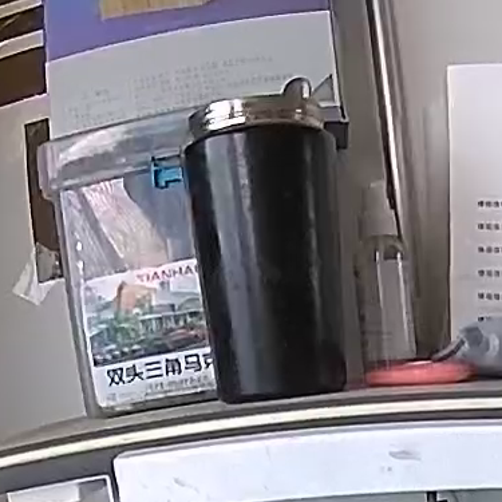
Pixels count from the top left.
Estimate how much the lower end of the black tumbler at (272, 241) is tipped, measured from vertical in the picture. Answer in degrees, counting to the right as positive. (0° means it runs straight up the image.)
5
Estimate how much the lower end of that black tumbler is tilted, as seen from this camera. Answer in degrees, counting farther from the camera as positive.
-7
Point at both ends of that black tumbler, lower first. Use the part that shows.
(285, 398) and (260, 86)
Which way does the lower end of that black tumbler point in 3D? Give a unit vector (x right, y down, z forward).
(0.09, 0.99, -0.11)
